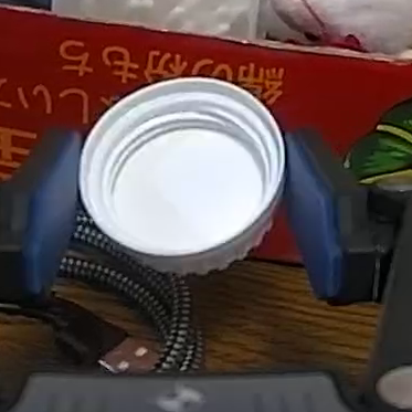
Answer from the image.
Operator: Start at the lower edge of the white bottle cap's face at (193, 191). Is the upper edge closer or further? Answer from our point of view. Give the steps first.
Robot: Normal (right, down, forward): x=-0.09, y=-0.52, z=-0.85
Result: further
